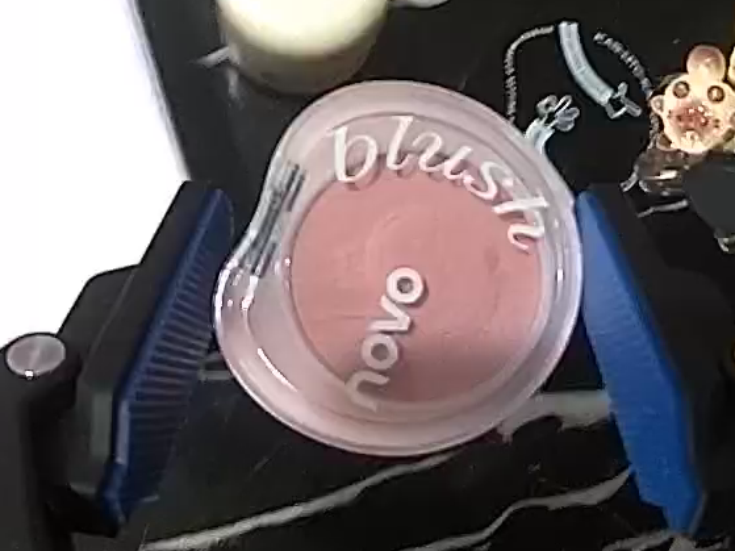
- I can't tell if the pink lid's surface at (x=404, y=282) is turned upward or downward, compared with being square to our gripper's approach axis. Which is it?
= up
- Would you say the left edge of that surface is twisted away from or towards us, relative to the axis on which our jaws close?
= towards
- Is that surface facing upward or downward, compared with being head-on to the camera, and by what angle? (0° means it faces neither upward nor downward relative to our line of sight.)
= 1° down
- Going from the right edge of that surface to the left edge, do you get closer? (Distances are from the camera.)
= yes
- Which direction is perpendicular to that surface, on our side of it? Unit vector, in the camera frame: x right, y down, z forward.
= x=0.14, y=0.00, z=-0.99
